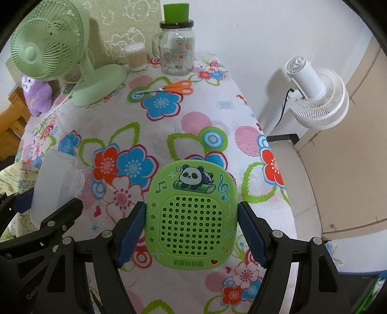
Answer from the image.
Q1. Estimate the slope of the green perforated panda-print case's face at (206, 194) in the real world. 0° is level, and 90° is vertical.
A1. 6°

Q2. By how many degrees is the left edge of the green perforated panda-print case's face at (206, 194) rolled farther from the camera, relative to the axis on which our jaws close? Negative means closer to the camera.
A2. -1

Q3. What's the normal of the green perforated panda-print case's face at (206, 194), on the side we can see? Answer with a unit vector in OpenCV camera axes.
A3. (0.04, -0.35, -0.94)

